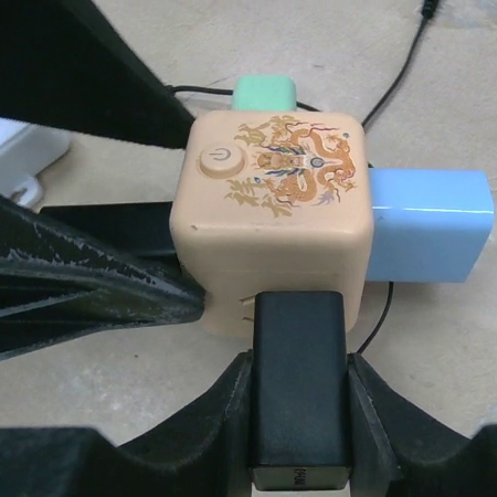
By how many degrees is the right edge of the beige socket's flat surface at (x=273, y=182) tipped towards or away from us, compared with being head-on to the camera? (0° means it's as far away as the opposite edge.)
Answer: 3 degrees towards us
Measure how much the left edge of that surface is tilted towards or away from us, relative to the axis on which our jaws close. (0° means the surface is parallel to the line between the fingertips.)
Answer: 1 degree towards us
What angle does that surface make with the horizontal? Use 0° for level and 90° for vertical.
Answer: 25 degrees
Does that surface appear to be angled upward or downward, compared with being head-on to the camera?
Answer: upward
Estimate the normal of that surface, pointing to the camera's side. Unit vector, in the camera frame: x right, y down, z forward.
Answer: x=-0.08, y=-0.60, z=-0.79
